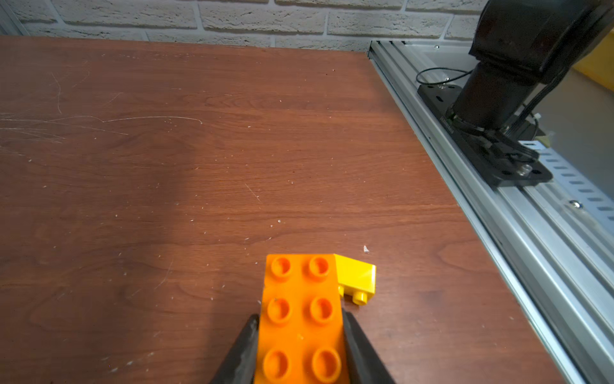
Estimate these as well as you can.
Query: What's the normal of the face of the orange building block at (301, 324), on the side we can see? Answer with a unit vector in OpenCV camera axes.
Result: (-0.05, -0.67, -0.74)
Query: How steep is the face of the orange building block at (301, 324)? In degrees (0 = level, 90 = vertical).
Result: 7°
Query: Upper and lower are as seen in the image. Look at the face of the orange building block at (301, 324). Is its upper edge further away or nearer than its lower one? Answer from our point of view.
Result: Further away
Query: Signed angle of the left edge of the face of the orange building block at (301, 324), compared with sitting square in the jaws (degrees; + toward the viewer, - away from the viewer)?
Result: -4
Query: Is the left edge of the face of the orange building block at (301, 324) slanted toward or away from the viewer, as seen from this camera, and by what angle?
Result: 4° away
